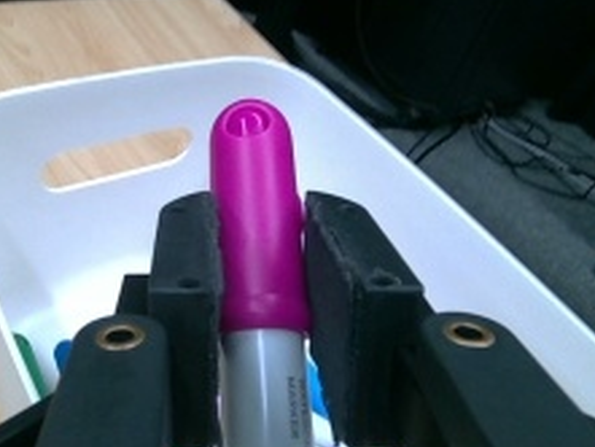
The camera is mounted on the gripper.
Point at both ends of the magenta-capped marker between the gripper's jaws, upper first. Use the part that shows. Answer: column 245, row 100 and column 272, row 333
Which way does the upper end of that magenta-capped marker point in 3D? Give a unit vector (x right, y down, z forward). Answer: x=-0.13, y=-0.92, z=0.37
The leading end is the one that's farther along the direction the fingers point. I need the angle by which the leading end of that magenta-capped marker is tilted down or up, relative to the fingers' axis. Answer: up by 47 degrees
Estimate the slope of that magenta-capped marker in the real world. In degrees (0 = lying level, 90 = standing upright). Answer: 19 degrees
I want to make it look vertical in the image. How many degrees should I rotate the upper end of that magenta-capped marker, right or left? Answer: turn it right by 7 degrees
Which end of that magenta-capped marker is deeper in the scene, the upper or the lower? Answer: the upper end
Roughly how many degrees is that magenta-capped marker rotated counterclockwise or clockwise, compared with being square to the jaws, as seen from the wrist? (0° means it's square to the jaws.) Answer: counterclockwise by 6 degrees
